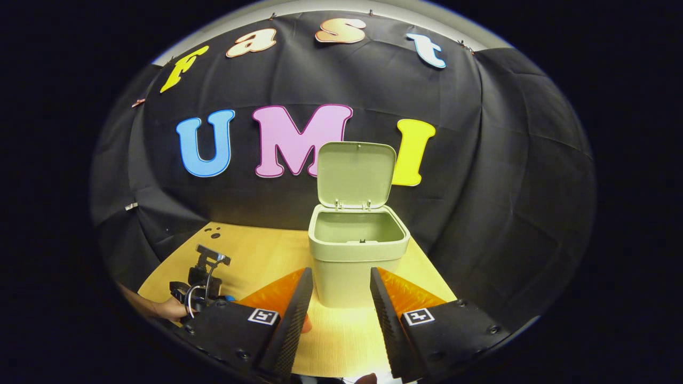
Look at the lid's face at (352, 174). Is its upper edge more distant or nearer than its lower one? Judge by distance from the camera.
nearer
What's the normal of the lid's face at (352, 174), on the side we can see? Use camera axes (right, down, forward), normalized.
[0.04, 0.42, -0.90]
